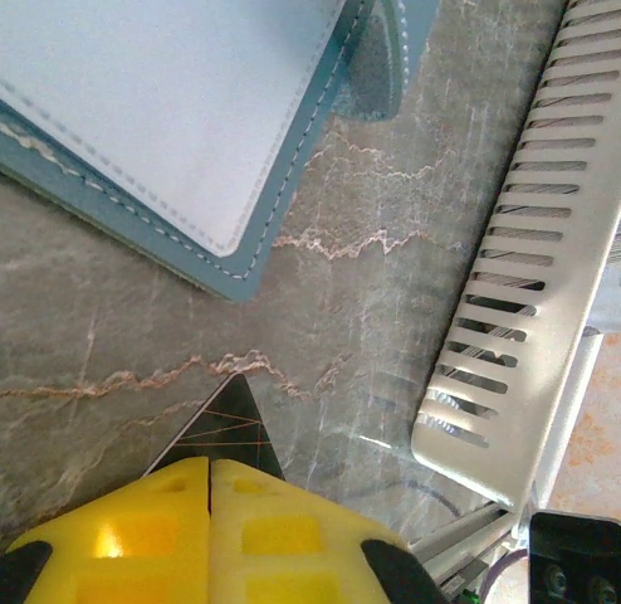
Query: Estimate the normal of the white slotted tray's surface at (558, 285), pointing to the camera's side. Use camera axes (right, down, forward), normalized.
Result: x=-0.61, y=-0.40, z=-0.69
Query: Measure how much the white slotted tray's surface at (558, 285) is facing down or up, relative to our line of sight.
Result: 26 deg up
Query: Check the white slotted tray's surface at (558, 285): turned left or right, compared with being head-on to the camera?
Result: left
